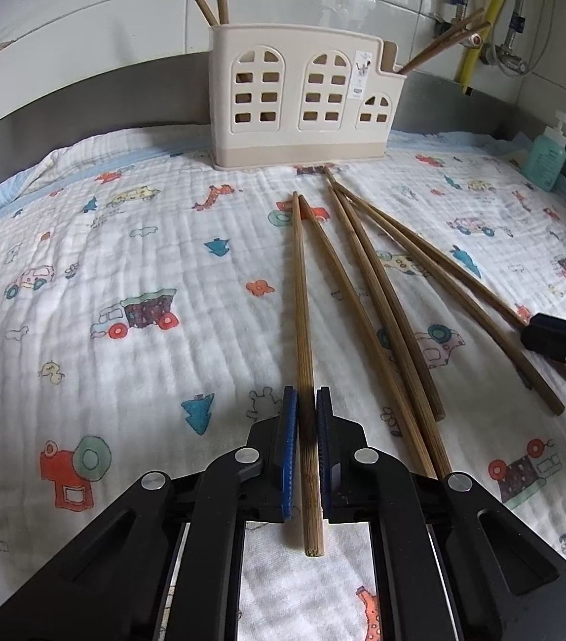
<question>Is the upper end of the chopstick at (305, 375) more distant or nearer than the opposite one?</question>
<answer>more distant</answer>
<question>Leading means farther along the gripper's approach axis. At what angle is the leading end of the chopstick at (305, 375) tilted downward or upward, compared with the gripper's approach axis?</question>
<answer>37° upward</answer>
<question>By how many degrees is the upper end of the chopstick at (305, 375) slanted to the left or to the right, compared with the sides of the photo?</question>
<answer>3° to the left</answer>
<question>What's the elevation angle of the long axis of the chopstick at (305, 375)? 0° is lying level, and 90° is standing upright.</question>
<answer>1°</answer>
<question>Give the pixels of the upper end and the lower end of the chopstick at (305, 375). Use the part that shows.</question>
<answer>(296, 191) and (314, 556)</answer>
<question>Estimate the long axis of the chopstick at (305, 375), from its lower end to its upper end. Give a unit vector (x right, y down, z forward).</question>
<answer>x=0.00, y=-0.80, z=0.61</answer>
